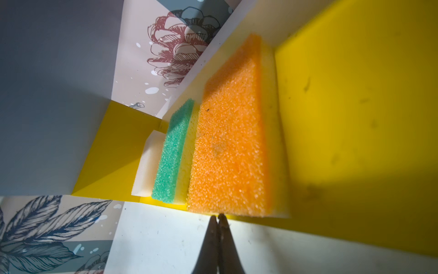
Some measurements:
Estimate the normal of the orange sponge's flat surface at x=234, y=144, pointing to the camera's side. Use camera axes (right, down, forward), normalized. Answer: [-0.80, -0.27, -0.53]
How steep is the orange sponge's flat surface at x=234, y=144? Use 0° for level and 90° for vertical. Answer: 2 degrees
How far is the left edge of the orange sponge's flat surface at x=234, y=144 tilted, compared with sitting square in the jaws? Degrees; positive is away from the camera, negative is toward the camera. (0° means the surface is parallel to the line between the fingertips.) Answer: 54
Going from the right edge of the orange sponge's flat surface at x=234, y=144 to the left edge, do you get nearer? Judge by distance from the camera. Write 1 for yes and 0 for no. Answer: 0
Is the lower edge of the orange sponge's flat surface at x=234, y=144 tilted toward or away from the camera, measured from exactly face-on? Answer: toward
